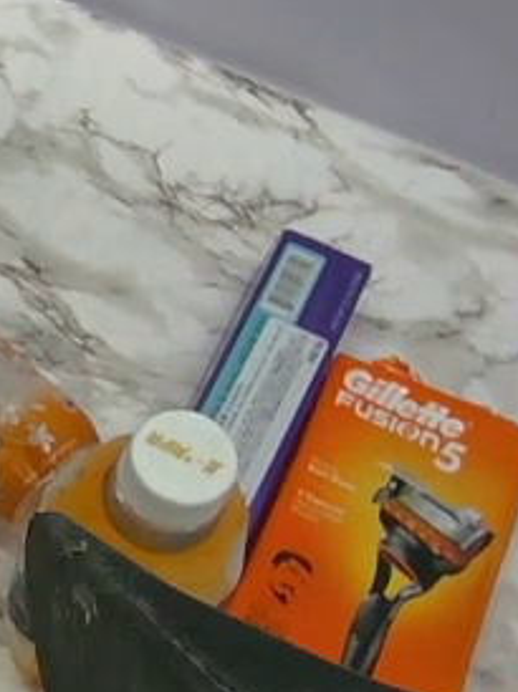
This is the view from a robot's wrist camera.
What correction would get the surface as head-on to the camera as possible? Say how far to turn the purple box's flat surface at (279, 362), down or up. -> Turn it down by 31°.
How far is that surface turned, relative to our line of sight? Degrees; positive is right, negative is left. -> 21
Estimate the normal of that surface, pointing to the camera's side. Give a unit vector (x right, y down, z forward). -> x=0.29, y=-0.51, z=-0.81
